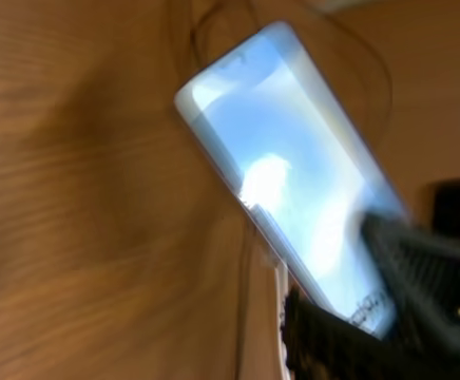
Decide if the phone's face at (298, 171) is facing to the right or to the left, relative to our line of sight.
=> to the right
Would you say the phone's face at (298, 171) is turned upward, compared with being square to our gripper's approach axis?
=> yes
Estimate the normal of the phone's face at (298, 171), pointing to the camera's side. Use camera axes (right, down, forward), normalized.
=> (0.59, -0.06, -0.80)
